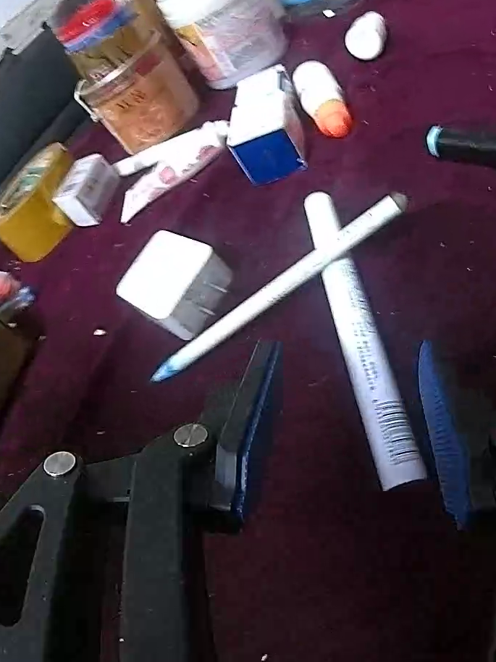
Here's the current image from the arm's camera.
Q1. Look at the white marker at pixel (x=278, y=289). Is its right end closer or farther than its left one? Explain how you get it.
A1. Ends: right (x=405, y=196); left (x=152, y=380)
Axis, left to right (right, down, forward): x=0.75, y=-0.53, z=-0.39
Result: Closer

